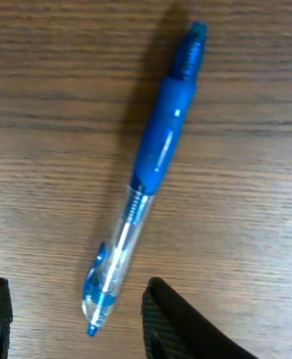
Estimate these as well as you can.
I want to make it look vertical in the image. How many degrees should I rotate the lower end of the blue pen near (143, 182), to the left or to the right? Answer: Turn it to the right by 21°.
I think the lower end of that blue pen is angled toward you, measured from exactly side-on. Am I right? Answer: No.
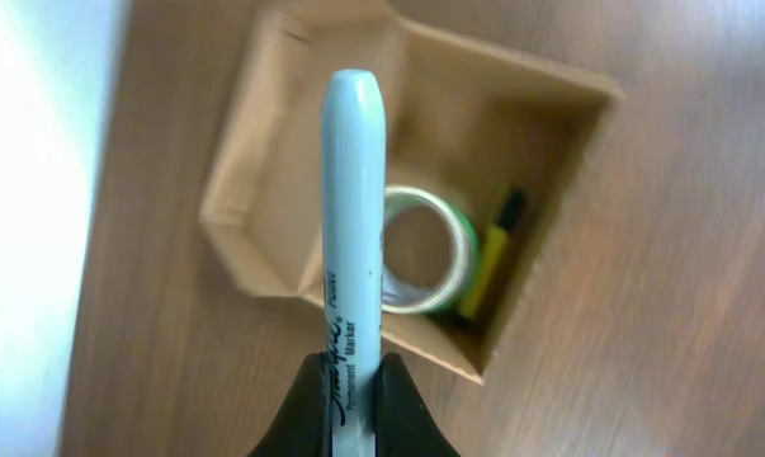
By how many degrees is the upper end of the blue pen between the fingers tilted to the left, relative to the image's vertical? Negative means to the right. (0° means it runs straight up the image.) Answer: -1
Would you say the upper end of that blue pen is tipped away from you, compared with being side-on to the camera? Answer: No.
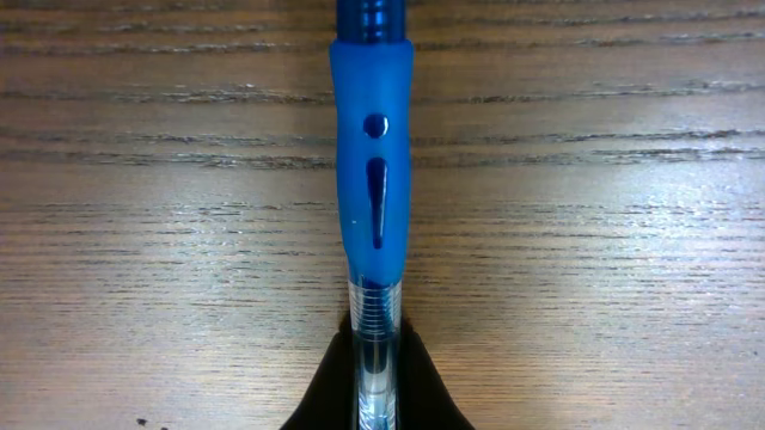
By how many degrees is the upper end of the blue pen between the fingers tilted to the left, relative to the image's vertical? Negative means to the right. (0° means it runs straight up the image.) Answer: 1
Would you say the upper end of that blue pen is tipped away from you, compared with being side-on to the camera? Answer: No.
